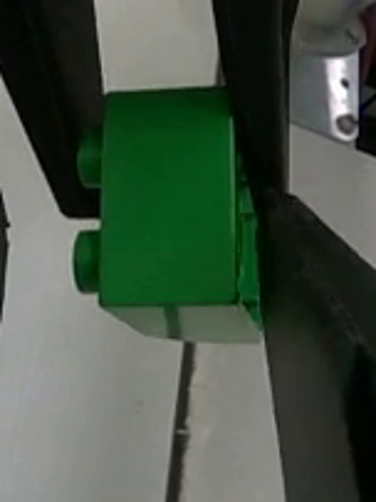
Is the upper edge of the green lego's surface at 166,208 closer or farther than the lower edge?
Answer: farther
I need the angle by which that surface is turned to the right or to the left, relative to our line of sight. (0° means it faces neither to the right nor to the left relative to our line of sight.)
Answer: left by 13 deg
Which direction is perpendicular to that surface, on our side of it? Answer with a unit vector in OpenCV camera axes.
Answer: x=-0.19, y=-0.16, z=-0.97
